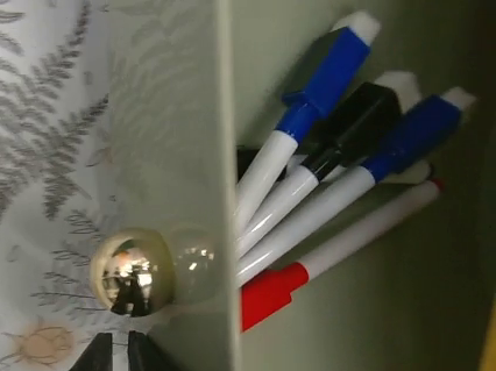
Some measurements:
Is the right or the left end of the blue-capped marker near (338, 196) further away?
Right.
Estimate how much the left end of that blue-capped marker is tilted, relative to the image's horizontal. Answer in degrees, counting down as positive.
37
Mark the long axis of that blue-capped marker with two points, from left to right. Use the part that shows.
(233, 276) and (471, 94)
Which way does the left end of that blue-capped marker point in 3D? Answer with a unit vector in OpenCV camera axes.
[-0.76, 0.59, -0.28]
